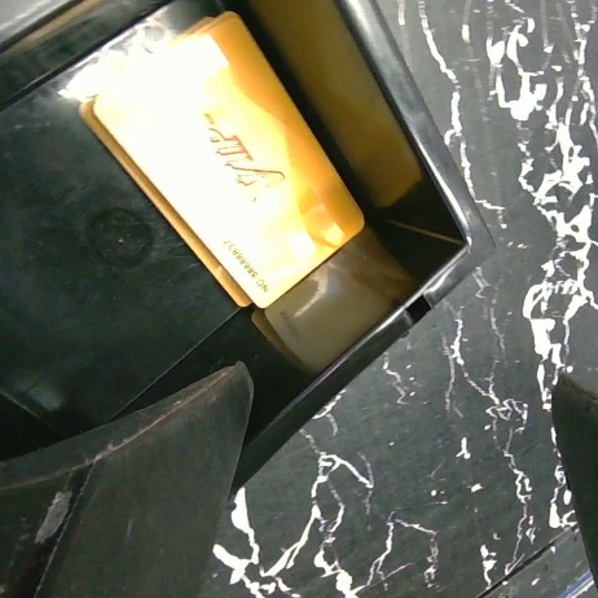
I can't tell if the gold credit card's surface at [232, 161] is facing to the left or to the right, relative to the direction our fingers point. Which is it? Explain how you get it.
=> Normal (right, down, forward): (0.33, 0.23, -0.92)
Fingers: (0.14, -0.75, 0.65)
Result: Right
